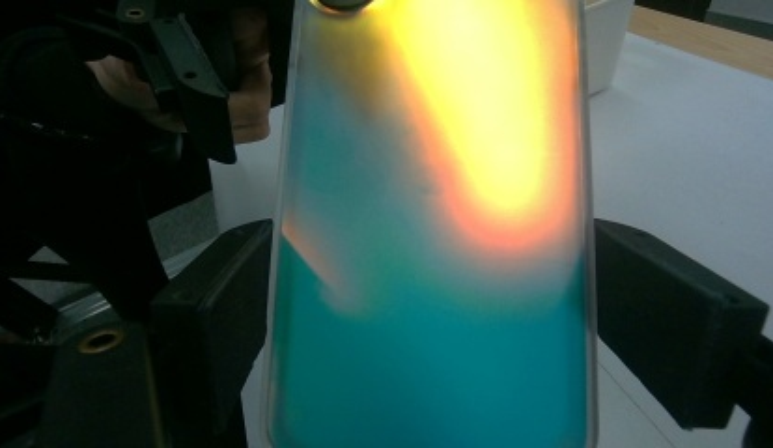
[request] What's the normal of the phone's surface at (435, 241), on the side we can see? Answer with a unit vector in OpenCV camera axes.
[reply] x=-0.05, y=-0.18, z=-0.98
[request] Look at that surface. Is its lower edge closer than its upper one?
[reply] Yep
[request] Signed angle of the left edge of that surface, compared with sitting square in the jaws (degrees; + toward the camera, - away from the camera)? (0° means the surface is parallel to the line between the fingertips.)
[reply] -2
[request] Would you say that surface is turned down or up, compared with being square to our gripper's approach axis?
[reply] Up
